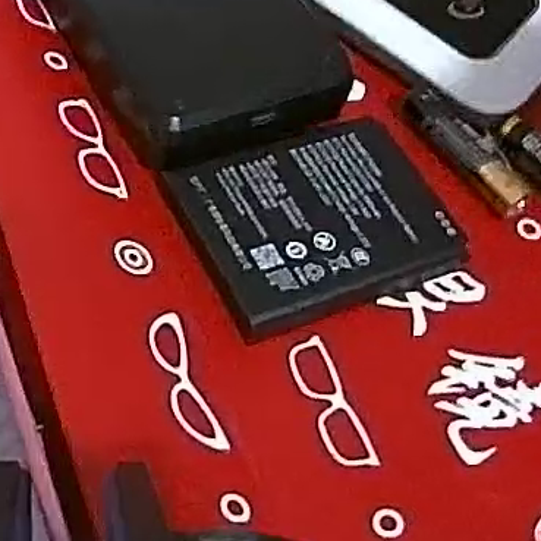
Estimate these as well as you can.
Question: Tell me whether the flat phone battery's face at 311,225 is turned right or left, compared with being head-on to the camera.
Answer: Right.

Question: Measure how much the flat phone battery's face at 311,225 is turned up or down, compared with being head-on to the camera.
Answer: 37 deg up.

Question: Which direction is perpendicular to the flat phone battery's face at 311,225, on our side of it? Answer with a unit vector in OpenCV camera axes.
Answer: [0.15, -0.56, -0.82]

